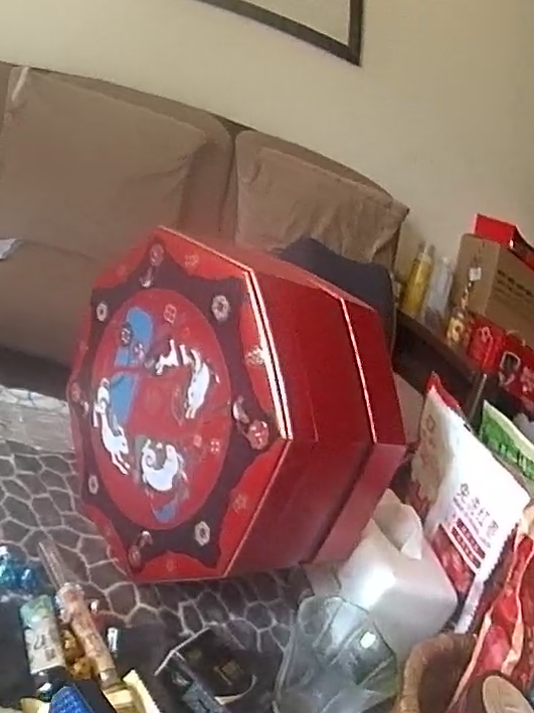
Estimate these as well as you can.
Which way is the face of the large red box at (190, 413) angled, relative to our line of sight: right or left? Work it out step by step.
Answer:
Normal (right, down, forward): (-0.66, -0.08, -0.75)
Result: Left.
